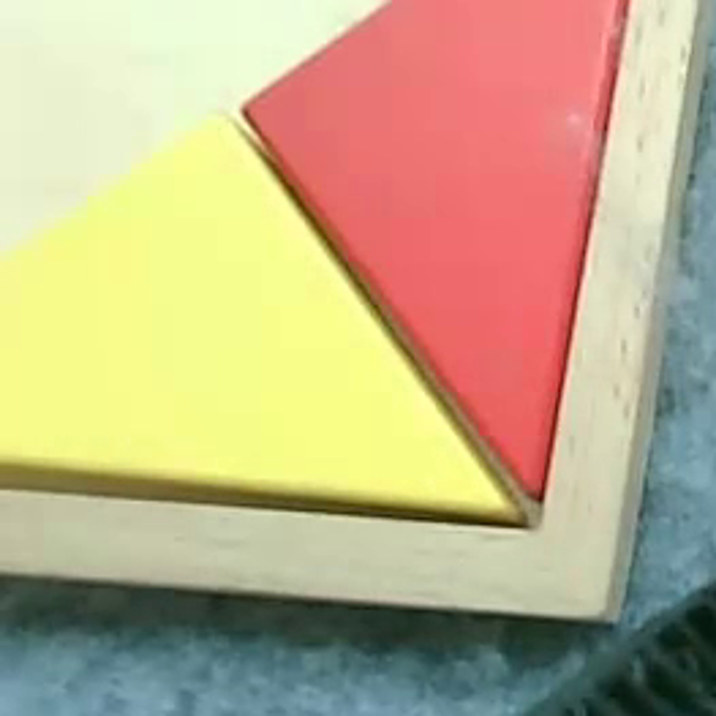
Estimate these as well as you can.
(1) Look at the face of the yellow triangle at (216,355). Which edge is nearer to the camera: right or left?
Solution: right
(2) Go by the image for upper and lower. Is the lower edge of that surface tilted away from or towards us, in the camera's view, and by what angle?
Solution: 18° towards
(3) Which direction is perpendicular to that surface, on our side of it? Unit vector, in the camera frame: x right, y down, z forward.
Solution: x=-0.42, y=-0.27, z=-0.87
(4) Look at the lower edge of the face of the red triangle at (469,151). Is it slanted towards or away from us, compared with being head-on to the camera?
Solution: towards
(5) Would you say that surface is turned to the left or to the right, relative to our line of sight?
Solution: left
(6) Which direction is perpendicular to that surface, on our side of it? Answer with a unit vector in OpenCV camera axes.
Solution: x=-0.40, y=-0.28, z=-0.87
